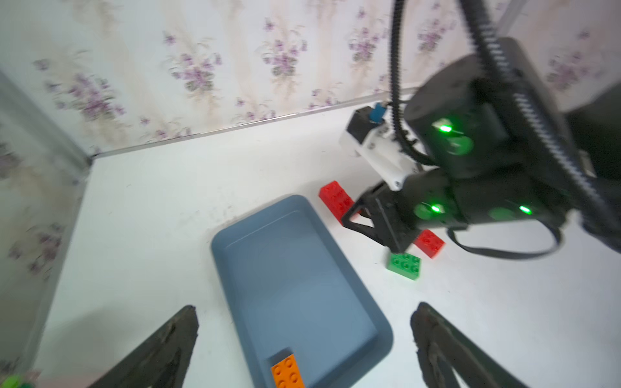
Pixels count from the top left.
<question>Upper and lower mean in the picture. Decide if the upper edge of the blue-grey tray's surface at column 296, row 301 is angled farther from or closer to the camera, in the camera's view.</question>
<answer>Farther from the camera.</answer>
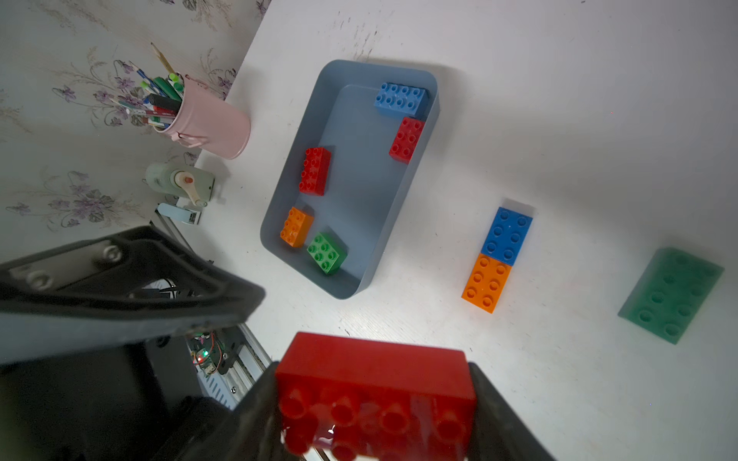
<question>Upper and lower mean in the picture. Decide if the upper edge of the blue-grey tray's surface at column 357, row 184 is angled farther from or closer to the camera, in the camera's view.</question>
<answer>Farther from the camera.</answer>
